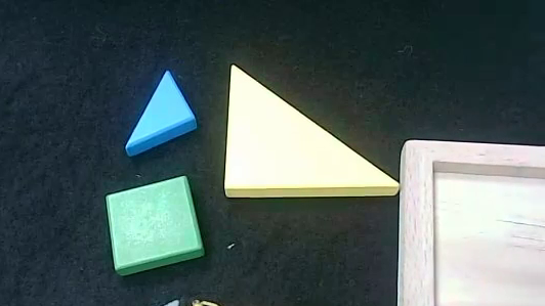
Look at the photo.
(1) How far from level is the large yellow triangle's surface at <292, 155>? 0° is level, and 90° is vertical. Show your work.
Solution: Normal (right, down, forward): x=-0.01, y=-0.59, z=-0.81
Up: x=-0.02, y=-0.57, z=-0.82
Result: 1°
